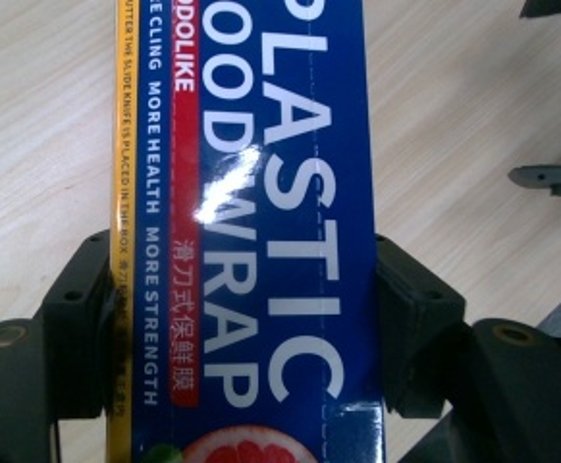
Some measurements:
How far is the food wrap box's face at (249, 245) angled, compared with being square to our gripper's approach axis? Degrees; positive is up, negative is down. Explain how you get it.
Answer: Normal (right, down, forward): (0.27, -0.15, -0.95)
Fingers: (-0.20, -0.30, 0.93)
Result: 26
